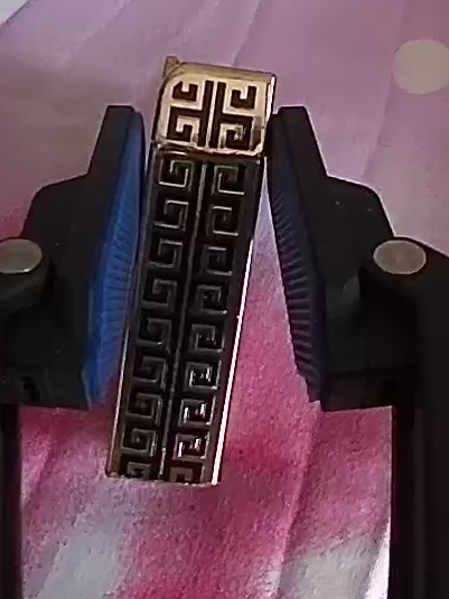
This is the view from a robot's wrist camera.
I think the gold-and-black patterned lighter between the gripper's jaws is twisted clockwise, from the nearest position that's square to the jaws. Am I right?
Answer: yes
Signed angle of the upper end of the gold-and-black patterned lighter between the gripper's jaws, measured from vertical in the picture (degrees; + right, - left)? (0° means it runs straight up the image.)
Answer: 8
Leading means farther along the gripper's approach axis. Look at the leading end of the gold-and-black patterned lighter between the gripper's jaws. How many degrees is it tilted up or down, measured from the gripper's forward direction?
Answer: up by 57 deg
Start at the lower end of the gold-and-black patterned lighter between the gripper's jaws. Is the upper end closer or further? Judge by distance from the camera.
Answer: closer
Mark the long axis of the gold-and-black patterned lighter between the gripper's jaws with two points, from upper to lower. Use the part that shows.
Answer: column 219, row 66 and column 158, row 483
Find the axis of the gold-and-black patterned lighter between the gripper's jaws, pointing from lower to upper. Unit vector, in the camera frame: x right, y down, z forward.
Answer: [0.13, -0.97, -0.18]
